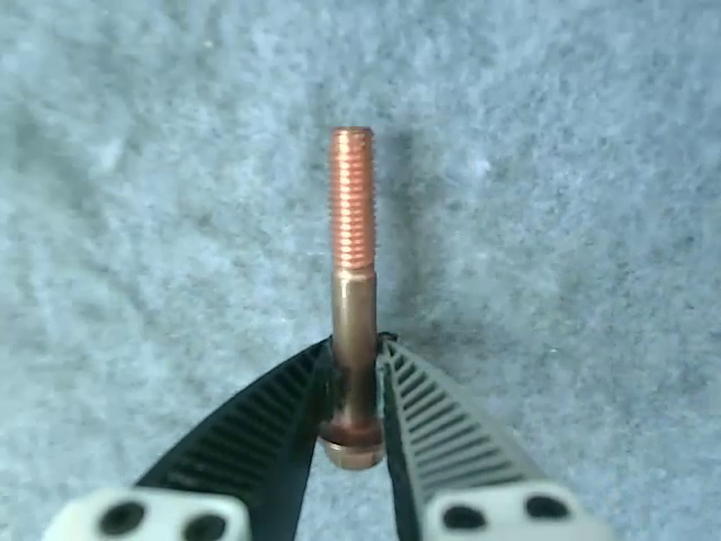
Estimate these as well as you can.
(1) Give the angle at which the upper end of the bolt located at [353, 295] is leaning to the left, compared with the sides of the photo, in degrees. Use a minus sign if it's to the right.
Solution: 1
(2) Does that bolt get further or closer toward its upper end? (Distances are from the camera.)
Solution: Closer
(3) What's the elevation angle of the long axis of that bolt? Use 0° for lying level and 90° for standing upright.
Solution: 8°
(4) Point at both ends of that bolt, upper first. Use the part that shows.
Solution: [351, 127] and [356, 469]
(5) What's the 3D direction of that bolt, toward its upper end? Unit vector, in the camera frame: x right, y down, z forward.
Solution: x=-0.01, y=-0.95, z=-0.32
